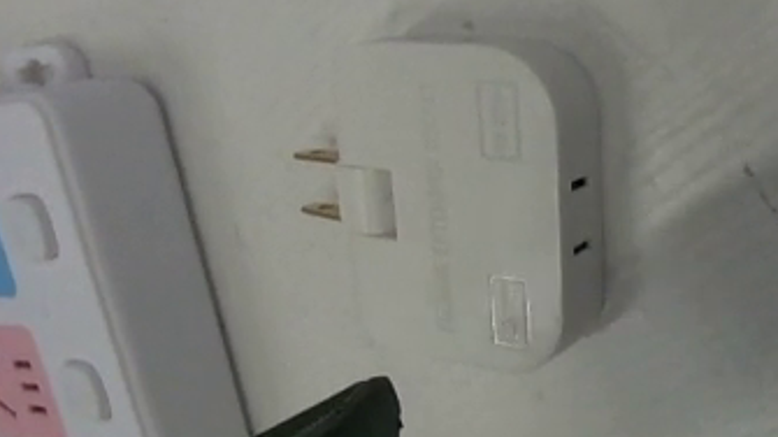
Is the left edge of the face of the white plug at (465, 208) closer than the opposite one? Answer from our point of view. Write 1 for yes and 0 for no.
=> 0
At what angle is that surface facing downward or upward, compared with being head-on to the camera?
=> down by 16°
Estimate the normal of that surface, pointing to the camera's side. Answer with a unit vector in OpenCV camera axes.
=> x=-0.64, y=0.23, z=-0.73
